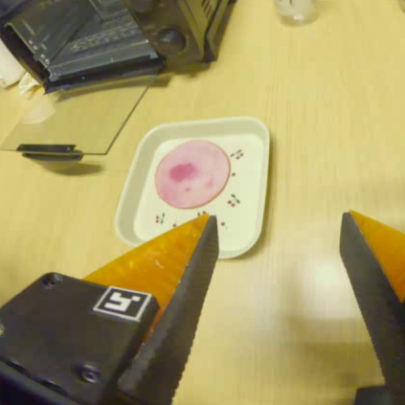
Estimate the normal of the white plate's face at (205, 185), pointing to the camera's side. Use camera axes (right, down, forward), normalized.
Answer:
[-0.43, -0.33, -0.84]
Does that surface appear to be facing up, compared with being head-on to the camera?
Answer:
Yes
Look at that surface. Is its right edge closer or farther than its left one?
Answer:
Closer
